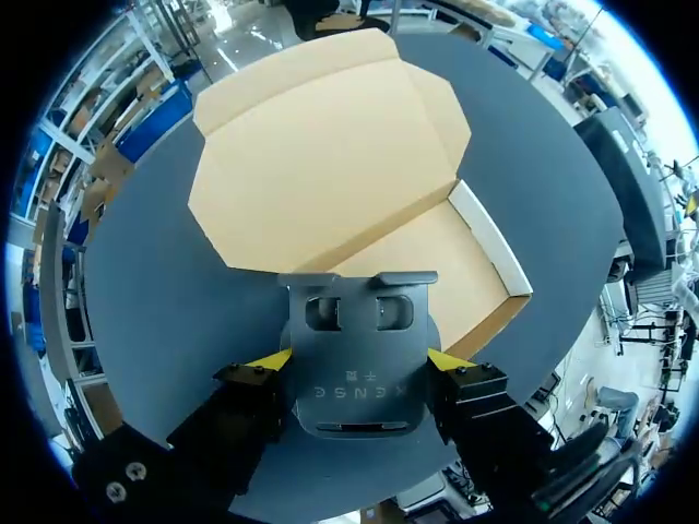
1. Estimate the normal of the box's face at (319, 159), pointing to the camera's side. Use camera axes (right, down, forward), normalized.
(0.26, 0.31, -0.92)
